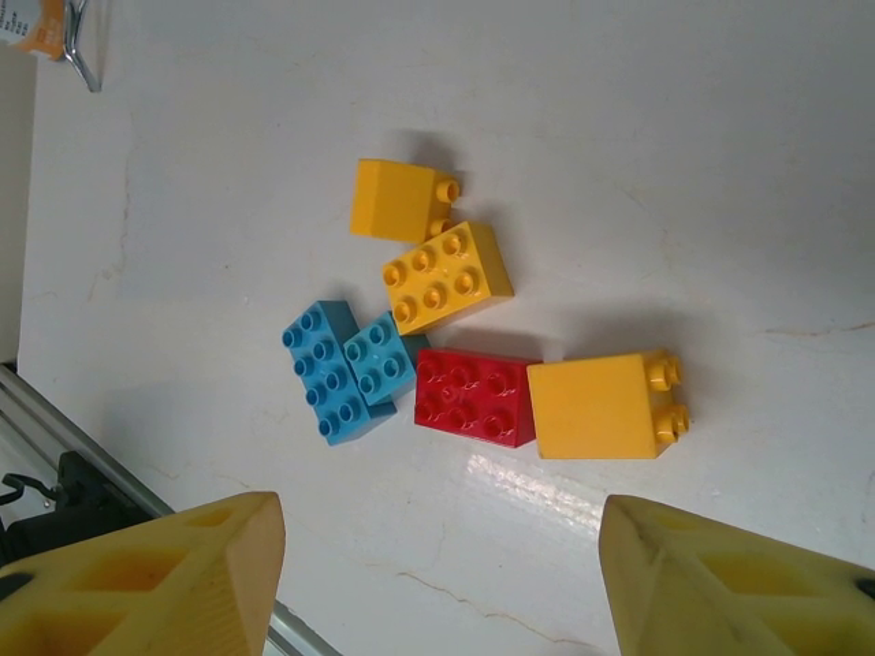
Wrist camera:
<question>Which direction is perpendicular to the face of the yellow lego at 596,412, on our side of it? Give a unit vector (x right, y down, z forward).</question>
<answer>(-0.57, 0.02, -0.82)</answer>
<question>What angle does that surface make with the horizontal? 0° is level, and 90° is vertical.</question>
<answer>0 degrees.</answer>
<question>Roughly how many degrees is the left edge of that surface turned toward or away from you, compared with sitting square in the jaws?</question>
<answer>Away by 35 degrees.</answer>
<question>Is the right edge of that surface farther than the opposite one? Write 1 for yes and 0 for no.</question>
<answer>0</answer>
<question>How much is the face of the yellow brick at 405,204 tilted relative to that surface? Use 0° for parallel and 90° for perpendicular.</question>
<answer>47 degrees.</answer>
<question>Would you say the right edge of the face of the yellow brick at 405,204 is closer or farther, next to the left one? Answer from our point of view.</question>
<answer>Farther.</answer>
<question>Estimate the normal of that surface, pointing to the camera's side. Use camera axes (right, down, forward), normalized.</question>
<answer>(0.21, 0.10, -0.97)</answer>
